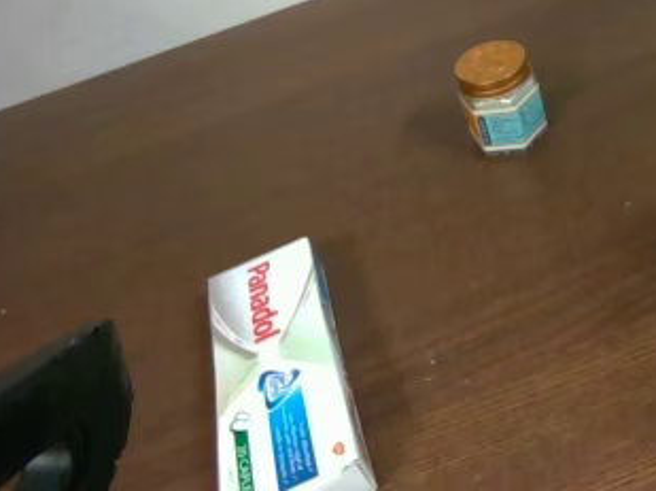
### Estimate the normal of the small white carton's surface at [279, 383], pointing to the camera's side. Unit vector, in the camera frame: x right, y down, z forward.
x=-0.38, y=-0.66, z=-0.65

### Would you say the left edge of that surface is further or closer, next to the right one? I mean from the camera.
further

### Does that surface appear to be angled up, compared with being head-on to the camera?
yes

